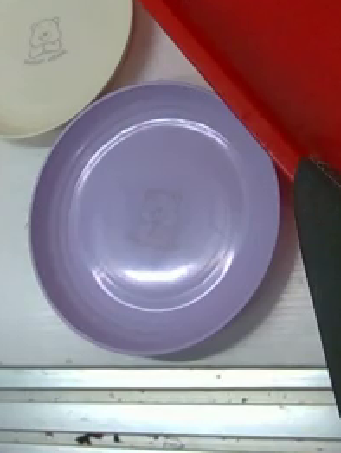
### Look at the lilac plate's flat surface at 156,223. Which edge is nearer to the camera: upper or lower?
lower

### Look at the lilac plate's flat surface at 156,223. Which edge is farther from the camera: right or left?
left

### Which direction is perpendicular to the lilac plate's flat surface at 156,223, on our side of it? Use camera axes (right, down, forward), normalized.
(-0.38, -0.15, -0.91)

